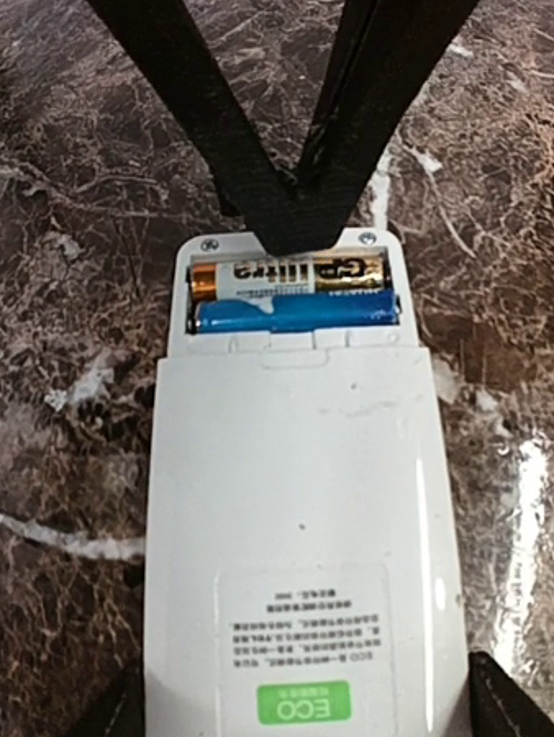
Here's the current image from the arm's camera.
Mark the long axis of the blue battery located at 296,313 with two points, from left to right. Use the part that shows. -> 195,318 and 397,309
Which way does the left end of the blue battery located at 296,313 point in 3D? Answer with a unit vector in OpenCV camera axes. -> x=-1.00, y=0.05, z=0.05
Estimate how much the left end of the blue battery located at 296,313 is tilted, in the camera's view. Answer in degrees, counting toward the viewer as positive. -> 0
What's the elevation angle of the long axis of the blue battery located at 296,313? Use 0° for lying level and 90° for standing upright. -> 0 degrees
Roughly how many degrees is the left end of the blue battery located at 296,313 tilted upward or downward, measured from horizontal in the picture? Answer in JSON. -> {"direction": "down", "degrees": 3}
